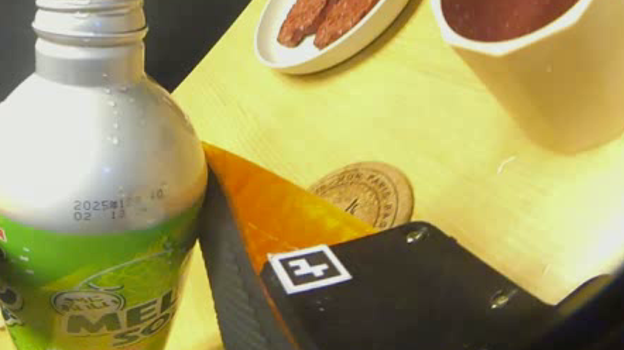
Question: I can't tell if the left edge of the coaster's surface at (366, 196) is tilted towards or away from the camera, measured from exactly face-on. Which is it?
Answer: Away

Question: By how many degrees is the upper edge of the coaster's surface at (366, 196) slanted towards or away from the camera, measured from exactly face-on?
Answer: 30° away

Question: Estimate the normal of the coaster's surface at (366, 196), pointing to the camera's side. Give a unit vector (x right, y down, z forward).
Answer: [-0.52, -0.50, -0.69]

